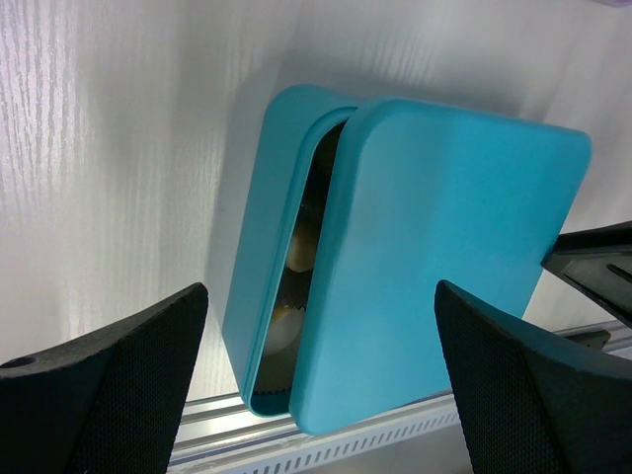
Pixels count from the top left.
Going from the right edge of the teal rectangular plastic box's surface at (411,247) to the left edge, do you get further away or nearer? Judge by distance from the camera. nearer
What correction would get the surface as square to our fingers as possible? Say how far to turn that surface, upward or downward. turn it 21 deg downward
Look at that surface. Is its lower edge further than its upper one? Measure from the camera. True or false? true
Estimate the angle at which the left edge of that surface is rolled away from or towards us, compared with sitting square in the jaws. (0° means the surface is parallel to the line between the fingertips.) 27 deg towards us
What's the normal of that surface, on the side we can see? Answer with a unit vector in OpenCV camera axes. x=0.44, y=0.43, z=-0.78
